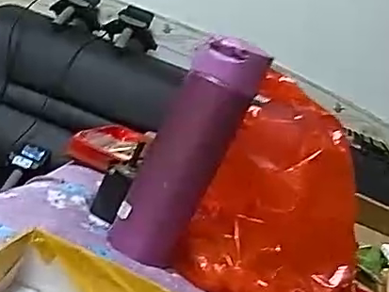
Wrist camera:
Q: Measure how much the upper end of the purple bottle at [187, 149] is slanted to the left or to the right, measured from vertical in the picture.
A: To the right by 26°.
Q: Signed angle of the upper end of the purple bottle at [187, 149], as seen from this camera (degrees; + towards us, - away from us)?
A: 2
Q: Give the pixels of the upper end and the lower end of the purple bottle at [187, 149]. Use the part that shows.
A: [241, 40] and [133, 259]
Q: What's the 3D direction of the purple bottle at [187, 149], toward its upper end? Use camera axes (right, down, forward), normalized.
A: (0.44, -0.90, -0.03)
